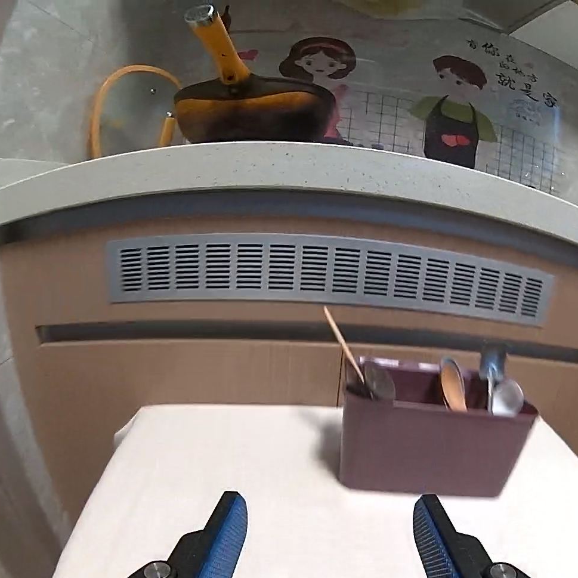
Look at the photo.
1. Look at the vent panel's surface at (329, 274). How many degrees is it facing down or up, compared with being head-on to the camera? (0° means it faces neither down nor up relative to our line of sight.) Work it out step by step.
Normal (right, down, forward): (-0.02, 0.18, -0.98)
Result: Down by 8°.
